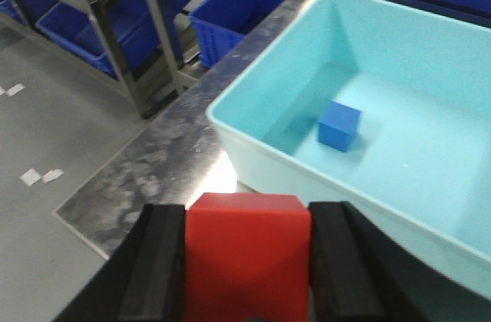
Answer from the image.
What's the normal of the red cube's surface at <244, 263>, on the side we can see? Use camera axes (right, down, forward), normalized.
[0.00, 0.14, -0.99]
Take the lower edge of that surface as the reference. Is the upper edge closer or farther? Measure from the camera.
closer
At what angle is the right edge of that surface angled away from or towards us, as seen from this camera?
0°
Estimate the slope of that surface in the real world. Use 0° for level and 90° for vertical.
44°
